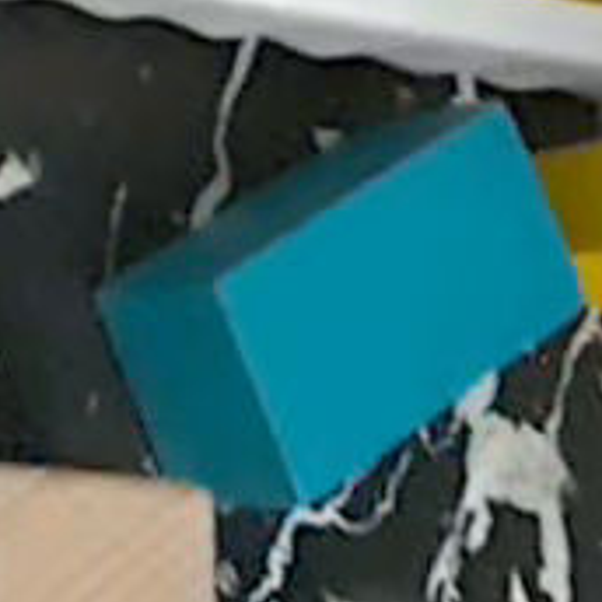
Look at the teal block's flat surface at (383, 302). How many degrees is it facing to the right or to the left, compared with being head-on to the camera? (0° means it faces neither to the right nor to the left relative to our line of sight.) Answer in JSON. {"direction": "right", "degrees": 40}
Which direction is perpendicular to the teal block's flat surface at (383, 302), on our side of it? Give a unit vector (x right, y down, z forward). [0.62, -0.04, -0.78]
